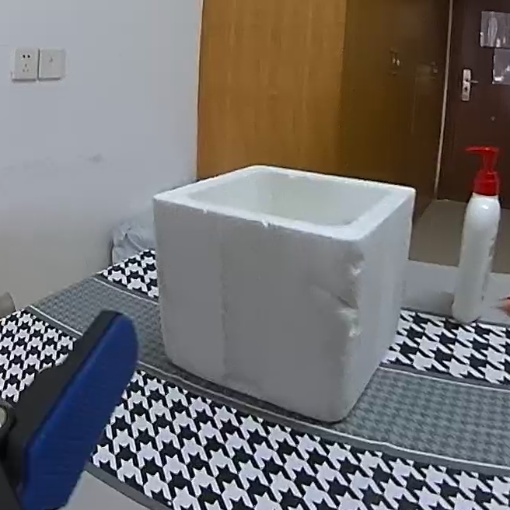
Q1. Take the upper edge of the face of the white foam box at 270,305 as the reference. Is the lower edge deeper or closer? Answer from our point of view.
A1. Deeper.

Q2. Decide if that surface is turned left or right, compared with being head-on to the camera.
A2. Left.

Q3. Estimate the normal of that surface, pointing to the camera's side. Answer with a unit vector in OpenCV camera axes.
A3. [-0.50, 0.32, -0.80]

